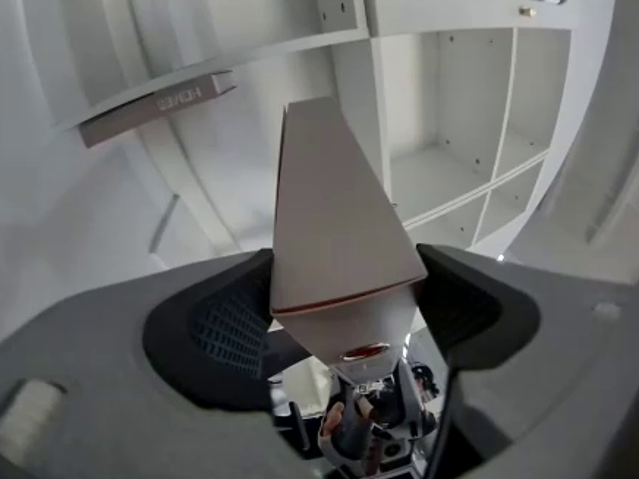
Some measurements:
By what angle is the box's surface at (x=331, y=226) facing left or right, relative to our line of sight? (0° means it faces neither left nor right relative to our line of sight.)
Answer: left by 13°
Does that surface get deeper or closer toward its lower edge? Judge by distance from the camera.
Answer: closer
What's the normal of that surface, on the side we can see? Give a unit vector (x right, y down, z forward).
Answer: [-0.22, -0.58, -0.78]
